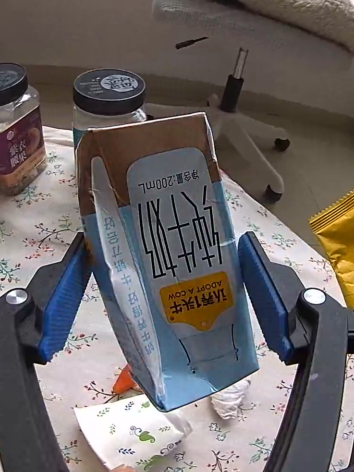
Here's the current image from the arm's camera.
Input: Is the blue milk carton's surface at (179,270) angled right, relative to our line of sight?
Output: Yep.
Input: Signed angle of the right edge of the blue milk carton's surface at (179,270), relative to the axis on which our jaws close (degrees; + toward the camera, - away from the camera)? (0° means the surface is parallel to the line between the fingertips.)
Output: -12
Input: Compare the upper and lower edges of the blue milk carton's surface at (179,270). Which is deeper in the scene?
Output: Lower.
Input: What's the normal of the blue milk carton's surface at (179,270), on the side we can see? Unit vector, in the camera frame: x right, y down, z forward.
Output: x=0.25, y=0.07, z=-0.96
